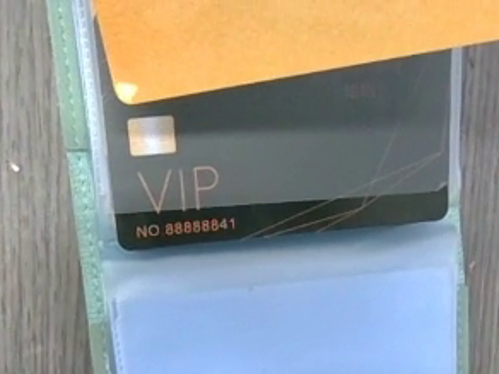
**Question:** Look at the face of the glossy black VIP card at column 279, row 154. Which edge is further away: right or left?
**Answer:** The right edge.

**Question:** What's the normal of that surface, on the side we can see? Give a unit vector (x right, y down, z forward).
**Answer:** x=0.21, y=0.01, z=-0.98

